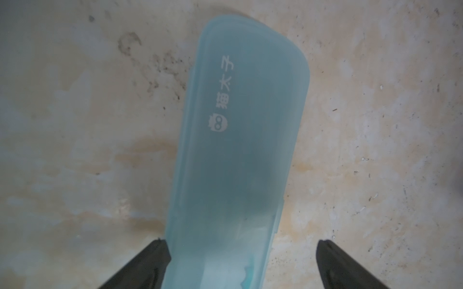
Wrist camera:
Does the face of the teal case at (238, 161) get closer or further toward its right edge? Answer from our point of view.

Further.

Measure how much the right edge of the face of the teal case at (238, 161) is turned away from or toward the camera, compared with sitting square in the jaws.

21° away.

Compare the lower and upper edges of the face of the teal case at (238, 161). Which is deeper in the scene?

Lower.

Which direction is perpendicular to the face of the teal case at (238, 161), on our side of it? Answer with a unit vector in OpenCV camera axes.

x=0.33, y=0.12, z=-0.93

